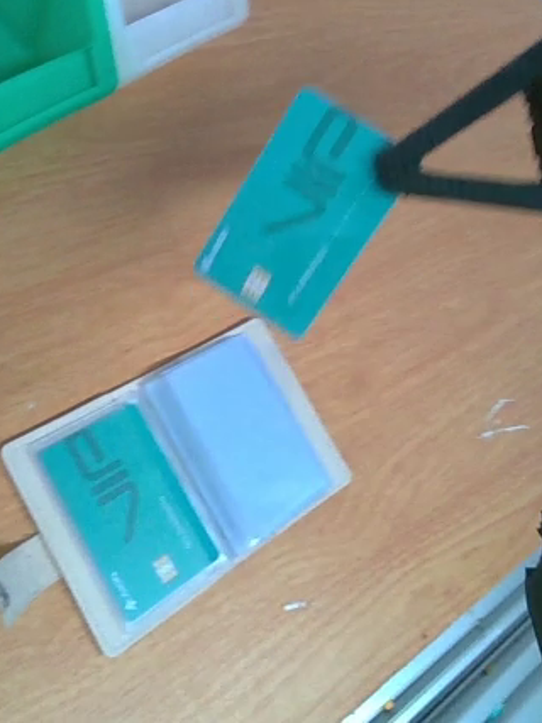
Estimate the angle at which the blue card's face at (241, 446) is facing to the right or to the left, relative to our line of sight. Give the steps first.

Normal (right, down, forward): x=0.46, y=-0.28, z=-0.84
Result: Right by 25 degrees.

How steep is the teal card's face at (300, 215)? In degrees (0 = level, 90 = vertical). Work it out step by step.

Normal (right, down, forward): x=-0.04, y=0.22, z=-0.98
Up: x=0.49, y=-0.29, z=-0.82
Result: 44 degrees.

